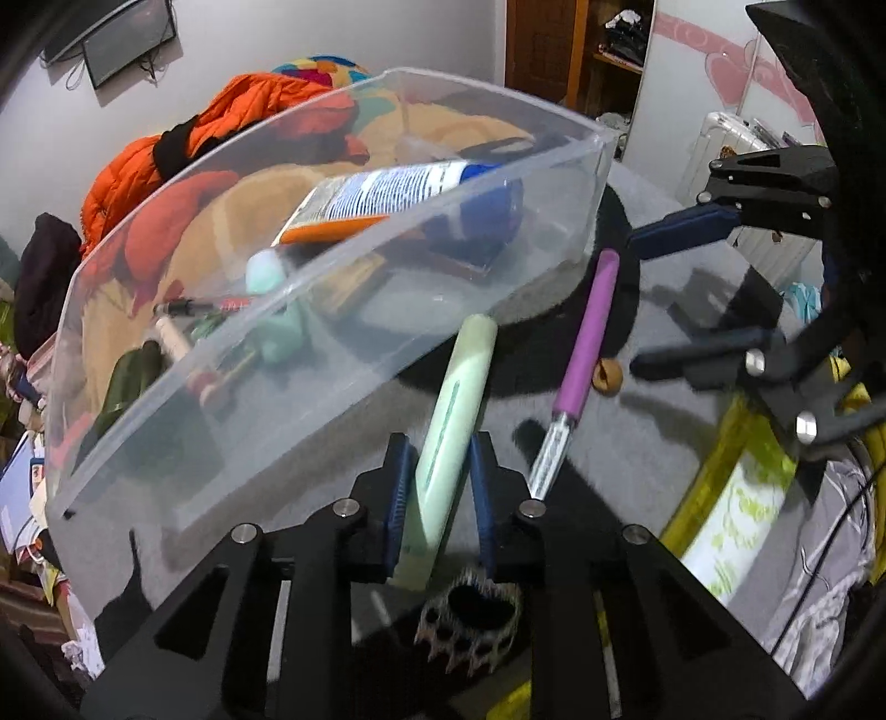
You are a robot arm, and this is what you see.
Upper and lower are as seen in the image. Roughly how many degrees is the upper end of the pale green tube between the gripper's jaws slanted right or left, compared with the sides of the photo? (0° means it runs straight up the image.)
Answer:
right by 15°
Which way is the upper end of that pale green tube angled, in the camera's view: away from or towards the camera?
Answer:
away
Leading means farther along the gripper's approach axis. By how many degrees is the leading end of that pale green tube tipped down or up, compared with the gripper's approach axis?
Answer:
up by 49°
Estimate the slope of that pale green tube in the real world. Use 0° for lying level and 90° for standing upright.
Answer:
2°
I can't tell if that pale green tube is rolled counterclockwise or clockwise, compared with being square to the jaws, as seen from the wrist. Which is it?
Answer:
clockwise
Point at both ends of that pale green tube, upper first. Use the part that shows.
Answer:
(482, 313) and (408, 591)
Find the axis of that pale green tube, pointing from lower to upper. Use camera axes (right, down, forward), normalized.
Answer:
x=0.25, y=-0.87, z=0.41
